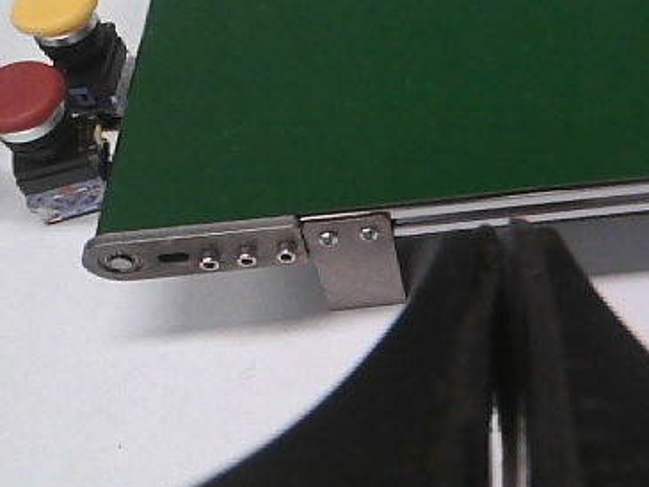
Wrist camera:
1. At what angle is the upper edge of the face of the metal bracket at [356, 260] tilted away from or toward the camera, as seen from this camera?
toward the camera by 59 deg
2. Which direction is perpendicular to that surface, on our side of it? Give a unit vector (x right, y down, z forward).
(-0.01, 0.85, -0.53)
